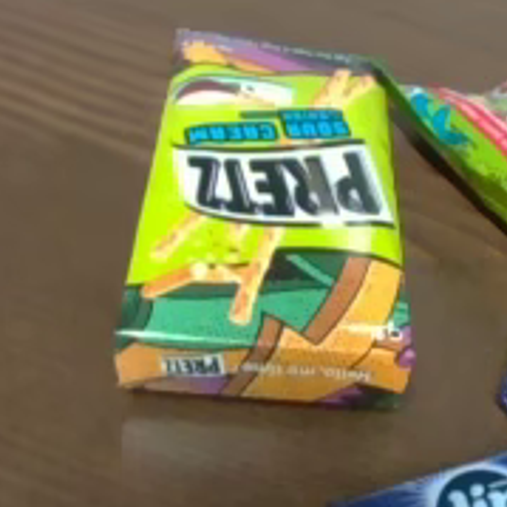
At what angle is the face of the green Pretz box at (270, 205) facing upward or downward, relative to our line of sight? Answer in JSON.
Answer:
{"direction": "up", "degrees": 48}
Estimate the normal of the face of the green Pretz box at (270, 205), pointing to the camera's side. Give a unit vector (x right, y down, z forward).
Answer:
x=0.07, y=-0.70, z=-0.71
